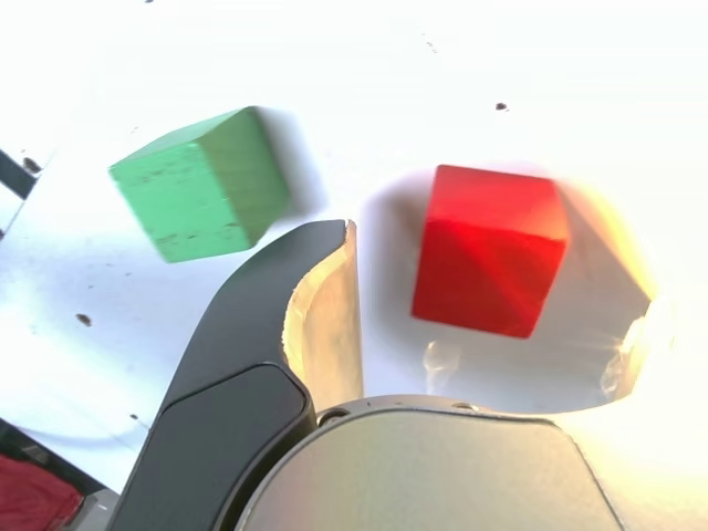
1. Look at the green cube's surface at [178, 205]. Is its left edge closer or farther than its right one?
Farther
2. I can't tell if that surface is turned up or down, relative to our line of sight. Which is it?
Down
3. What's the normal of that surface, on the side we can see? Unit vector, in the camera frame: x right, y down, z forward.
[-0.22, 0.56, -0.80]
